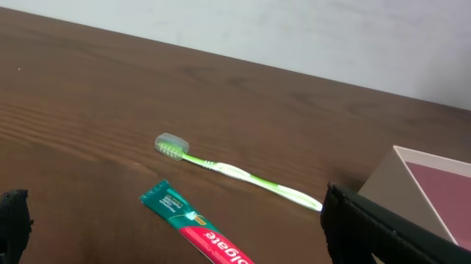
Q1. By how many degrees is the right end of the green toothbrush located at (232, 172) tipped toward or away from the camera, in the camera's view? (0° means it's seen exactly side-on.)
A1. away by 5 degrees

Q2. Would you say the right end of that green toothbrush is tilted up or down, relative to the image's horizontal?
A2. down

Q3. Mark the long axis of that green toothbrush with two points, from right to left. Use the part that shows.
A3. (322, 205) and (154, 142)

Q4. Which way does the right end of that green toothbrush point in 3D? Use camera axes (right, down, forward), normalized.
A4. x=0.94, y=0.33, z=0.06

